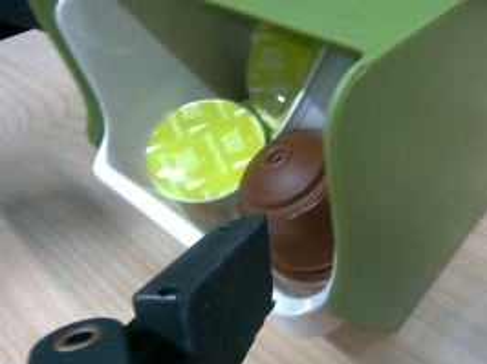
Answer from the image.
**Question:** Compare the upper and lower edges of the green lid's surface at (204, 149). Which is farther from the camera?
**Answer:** The upper edge.

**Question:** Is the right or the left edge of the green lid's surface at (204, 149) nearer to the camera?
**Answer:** The right edge.

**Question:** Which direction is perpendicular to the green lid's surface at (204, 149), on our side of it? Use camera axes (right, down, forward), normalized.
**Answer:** x=-0.28, y=-0.41, z=-0.87

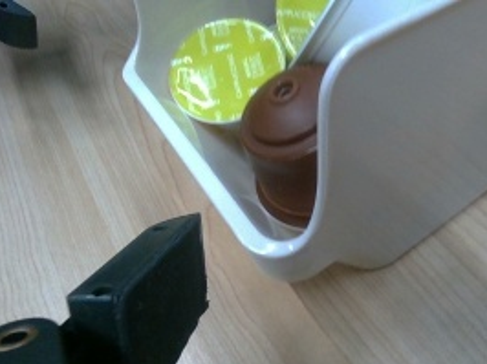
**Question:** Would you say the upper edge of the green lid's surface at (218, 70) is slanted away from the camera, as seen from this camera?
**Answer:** Yes.

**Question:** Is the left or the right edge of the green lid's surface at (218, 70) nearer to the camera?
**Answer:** The right edge.

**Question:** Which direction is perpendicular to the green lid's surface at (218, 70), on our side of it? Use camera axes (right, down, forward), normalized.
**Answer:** x=-0.27, y=-0.33, z=-0.91

